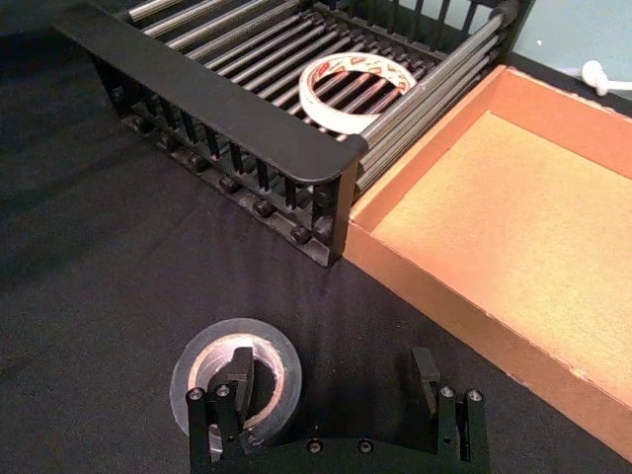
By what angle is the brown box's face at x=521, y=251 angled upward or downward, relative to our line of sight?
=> up by 37°
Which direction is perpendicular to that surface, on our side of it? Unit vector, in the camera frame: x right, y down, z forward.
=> x=0.01, y=-0.58, z=-0.81
